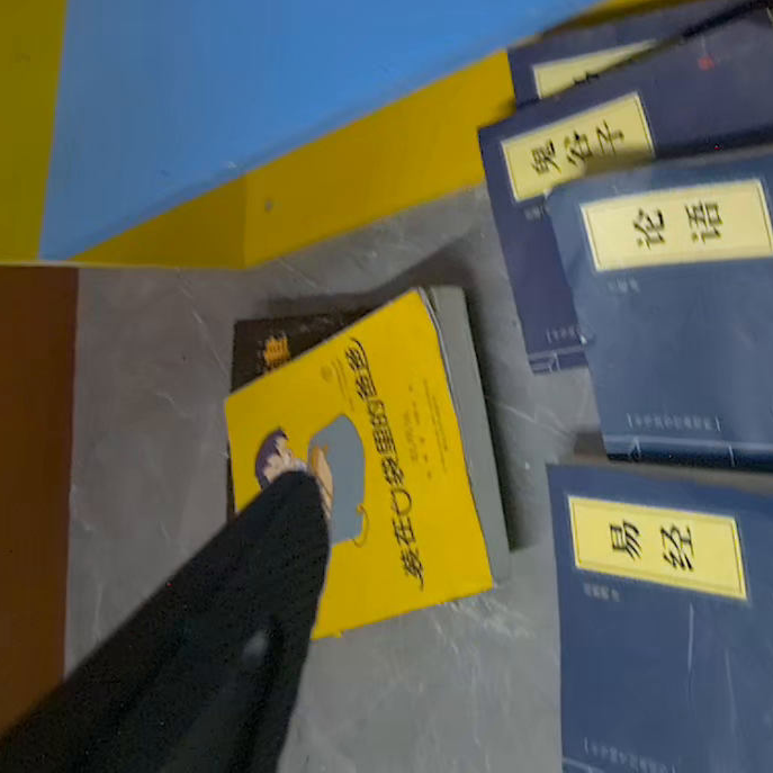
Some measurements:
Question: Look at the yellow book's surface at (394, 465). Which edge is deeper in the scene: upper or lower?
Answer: the lower edge

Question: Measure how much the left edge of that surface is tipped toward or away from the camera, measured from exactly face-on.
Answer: 51 degrees away from the camera

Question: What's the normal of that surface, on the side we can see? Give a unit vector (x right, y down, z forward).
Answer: [-0.77, 0.13, -0.62]

